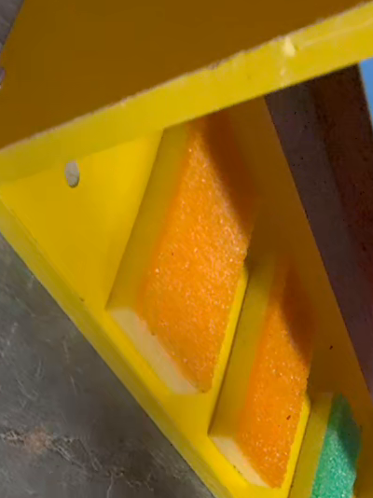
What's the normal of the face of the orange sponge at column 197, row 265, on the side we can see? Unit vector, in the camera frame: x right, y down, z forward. [0.86, -0.12, -0.50]
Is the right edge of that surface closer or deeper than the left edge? Deeper.
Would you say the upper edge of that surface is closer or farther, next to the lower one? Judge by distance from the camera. Farther.
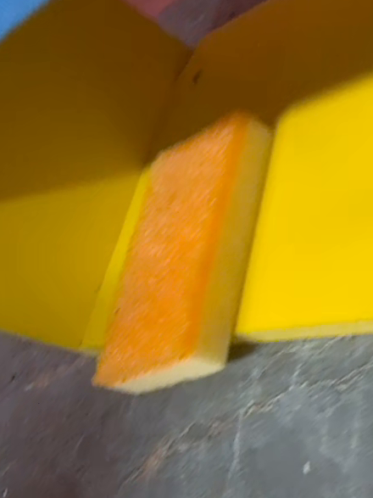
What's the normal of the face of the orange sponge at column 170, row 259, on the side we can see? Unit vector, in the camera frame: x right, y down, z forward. [-0.83, -0.37, -0.42]
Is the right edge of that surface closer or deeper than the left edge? Closer.
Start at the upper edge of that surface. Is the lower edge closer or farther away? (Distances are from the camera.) Closer.
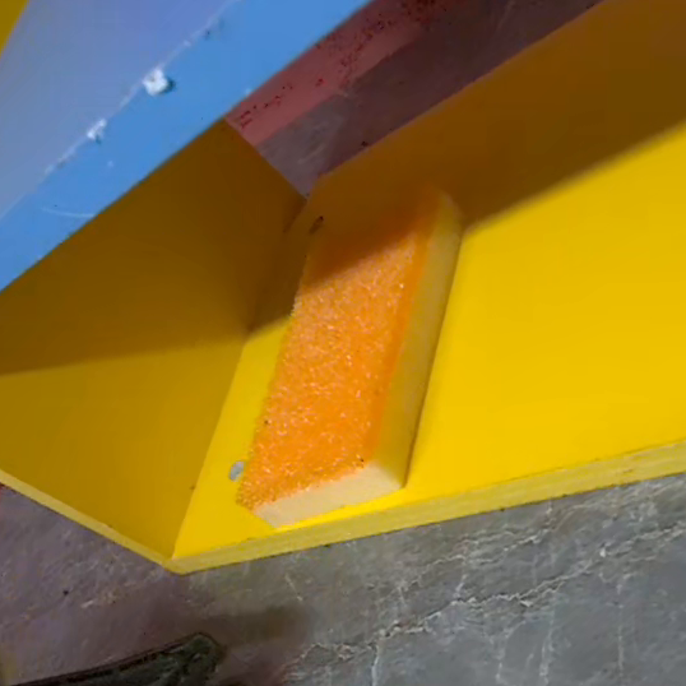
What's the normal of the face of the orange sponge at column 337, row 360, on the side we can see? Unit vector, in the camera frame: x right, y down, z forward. [-0.71, -0.55, -0.44]
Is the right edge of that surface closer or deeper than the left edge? Closer.
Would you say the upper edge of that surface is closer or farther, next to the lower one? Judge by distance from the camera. Farther.
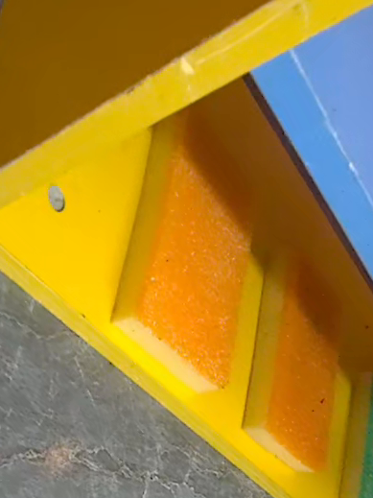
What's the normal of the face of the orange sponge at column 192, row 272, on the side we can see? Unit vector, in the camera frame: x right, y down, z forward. [0.77, -0.25, -0.59]
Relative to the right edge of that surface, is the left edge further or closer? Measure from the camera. Closer.
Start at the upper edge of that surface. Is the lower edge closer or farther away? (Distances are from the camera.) Closer.
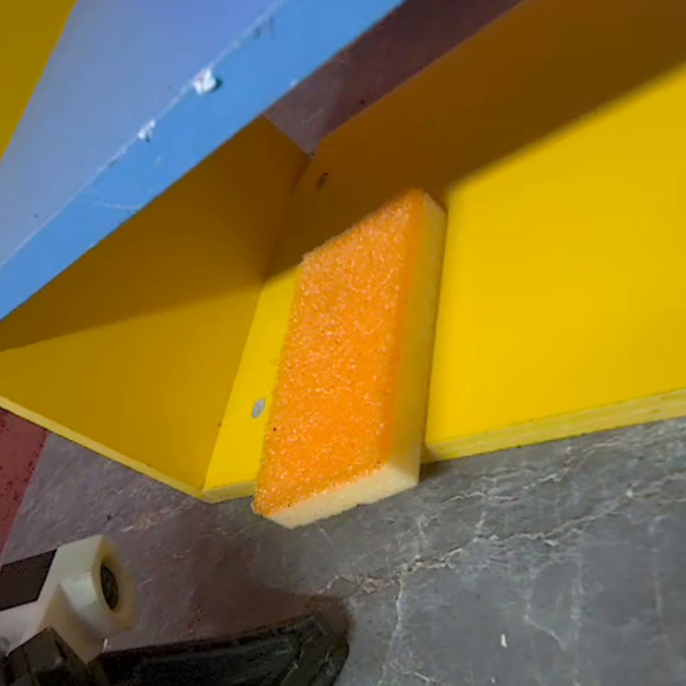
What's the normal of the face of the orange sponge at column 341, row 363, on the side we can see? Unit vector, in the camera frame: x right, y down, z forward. [-0.72, -0.47, -0.51]
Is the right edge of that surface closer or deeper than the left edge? Closer.
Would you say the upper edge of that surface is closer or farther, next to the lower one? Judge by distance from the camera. Farther.
